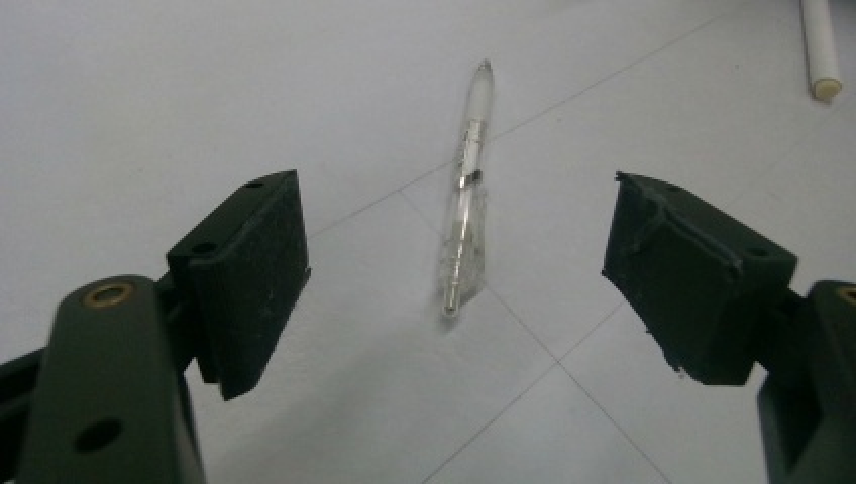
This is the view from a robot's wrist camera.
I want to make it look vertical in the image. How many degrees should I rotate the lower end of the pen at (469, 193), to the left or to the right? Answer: Turn it to the right by 5°.
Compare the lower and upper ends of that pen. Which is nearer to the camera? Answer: The lower end.
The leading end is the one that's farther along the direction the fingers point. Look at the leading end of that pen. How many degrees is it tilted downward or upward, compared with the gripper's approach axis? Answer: Upward by 39°.
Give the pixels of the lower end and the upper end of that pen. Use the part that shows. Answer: (457, 318) and (481, 61)
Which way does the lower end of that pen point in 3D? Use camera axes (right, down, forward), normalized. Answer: (-0.12, 0.83, -0.55)
